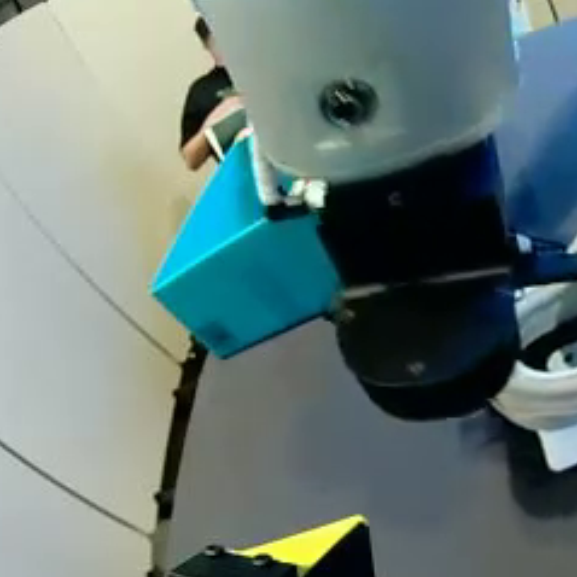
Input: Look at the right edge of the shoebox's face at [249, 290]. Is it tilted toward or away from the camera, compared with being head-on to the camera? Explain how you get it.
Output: Normal (right, down, forward): [-0.16, 0.70, -0.70]
Result: toward
